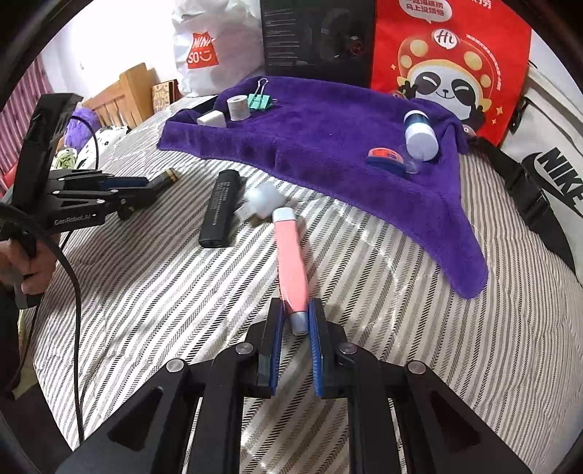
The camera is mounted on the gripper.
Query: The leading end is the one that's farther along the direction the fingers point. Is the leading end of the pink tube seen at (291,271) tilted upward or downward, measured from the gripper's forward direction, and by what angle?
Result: 42 deg upward
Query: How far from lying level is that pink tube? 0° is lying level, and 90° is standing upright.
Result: 1 deg
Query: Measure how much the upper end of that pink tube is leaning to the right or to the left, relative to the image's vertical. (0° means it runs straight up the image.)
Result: 9 deg to the left
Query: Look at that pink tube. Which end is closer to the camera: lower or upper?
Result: the lower end
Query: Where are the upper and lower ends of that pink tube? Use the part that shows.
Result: (282,207) and (301,335)
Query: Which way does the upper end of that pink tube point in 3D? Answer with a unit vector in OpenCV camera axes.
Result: [-0.13, -0.80, 0.58]
